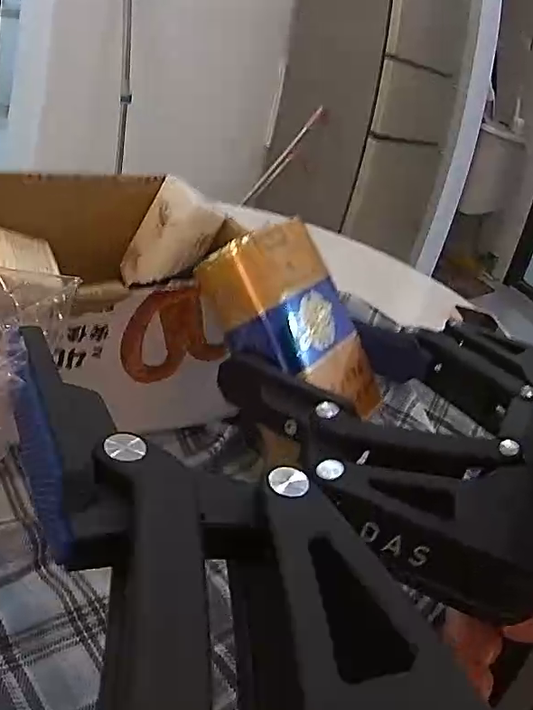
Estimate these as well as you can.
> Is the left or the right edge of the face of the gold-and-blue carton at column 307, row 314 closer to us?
left
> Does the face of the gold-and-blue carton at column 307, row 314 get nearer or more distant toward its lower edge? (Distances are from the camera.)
nearer
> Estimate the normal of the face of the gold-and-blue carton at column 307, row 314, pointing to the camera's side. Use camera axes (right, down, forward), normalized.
x=0.68, y=-0.32, z=-0.66
